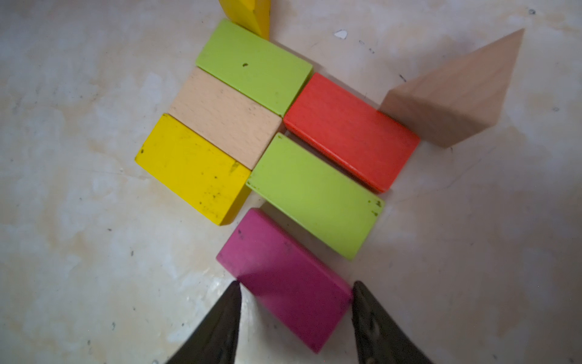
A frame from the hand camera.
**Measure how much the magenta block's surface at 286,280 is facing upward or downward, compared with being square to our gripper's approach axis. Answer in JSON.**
{"direction": "up", "degrees": 36}

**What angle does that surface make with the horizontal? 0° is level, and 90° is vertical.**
2°

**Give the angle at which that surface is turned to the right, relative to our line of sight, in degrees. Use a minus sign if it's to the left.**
-10

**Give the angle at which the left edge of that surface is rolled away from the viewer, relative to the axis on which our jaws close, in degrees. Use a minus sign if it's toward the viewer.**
8

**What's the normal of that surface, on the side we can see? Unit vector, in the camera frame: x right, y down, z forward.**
[-0.15, -0.15, -0.98]

